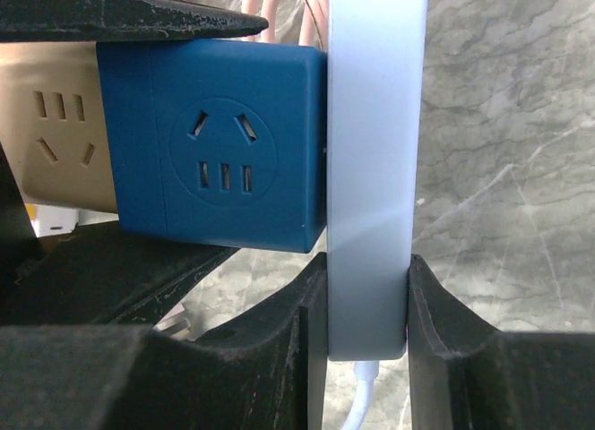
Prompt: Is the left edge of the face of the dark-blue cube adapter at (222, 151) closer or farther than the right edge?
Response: farther

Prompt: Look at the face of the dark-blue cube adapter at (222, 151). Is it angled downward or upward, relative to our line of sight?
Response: downward

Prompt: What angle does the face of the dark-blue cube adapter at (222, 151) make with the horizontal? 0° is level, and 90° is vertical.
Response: 23°

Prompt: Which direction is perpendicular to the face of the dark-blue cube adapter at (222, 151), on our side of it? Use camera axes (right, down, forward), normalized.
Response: x=-0.28, y=0.29, z=-0.92

